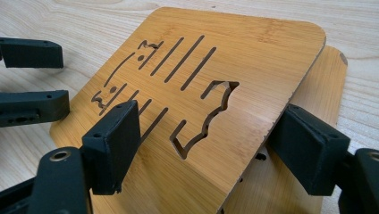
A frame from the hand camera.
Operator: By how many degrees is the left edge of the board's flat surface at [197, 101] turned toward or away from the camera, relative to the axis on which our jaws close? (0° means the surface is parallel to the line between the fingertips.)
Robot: 22 deg away from the camera
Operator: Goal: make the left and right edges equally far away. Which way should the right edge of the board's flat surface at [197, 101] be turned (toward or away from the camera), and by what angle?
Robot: turn it 23 deg away from the camera
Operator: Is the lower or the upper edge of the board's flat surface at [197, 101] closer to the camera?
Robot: the lower edge
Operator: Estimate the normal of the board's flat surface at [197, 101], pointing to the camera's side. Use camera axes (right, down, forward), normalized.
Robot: (-0.37, -0.46, -0.81)
